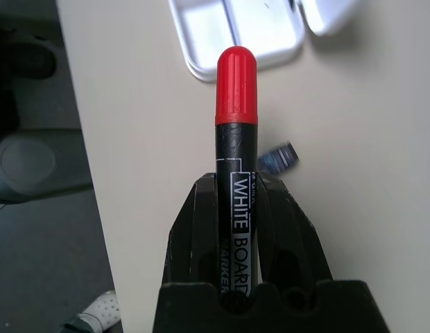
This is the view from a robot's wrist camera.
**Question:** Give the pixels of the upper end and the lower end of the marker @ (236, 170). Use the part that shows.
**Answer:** (234, 46) and (237, 294)

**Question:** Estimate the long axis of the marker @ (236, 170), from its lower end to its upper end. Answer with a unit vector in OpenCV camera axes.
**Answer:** [-0.01, -1.00, 0.06]

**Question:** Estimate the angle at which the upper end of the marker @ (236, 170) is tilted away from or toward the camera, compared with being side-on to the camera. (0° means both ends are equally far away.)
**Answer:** away by 3°

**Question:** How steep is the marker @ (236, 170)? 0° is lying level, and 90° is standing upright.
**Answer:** 2°

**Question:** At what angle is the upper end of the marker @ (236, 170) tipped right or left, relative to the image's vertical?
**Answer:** left by 1°

